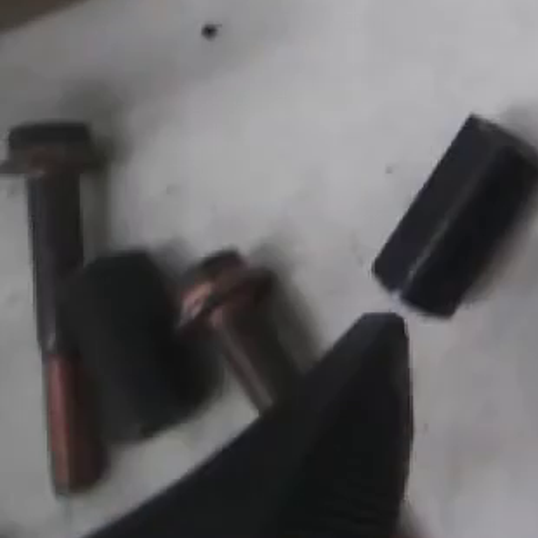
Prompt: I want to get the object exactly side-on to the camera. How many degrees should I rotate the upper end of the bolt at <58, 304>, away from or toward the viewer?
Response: Turn it 1 deg toward the viewer.

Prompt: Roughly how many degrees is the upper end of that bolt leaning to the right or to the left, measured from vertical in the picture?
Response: 5 deg to the left.

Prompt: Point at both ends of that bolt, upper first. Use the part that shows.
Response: <44, 123> and <73, 492>

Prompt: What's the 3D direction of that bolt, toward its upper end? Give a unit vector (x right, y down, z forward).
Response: (-0.13, -0.99, 0.02)

